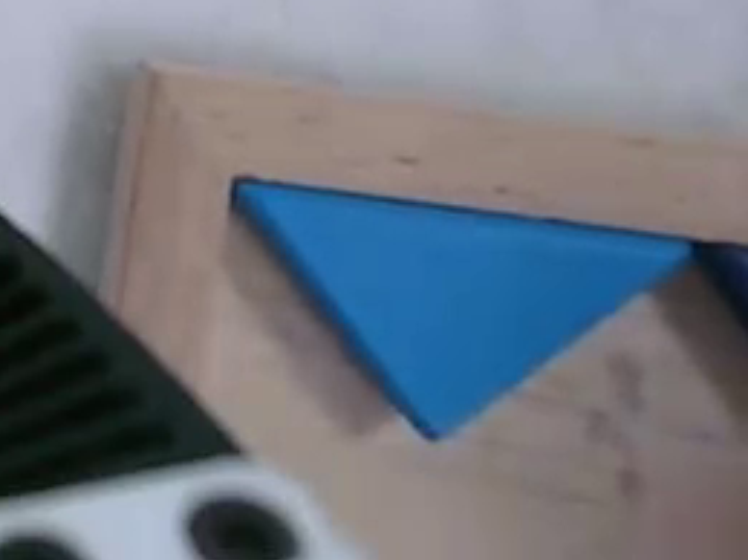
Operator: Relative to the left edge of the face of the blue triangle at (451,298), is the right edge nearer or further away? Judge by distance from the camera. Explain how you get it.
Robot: Normal (right, down, forward): [0.37, 0.28, -0.89]
Result: Further away
